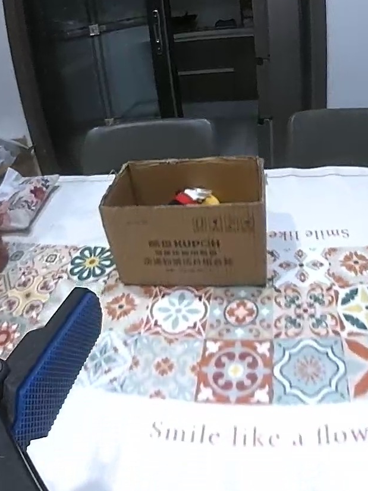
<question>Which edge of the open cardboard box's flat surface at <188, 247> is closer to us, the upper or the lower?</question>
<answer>Upper.</answer>
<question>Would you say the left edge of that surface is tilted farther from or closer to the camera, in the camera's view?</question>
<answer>Farther.</answer>
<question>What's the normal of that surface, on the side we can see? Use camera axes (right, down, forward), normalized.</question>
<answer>[-0.17, 0.64, -0.75]</answer>
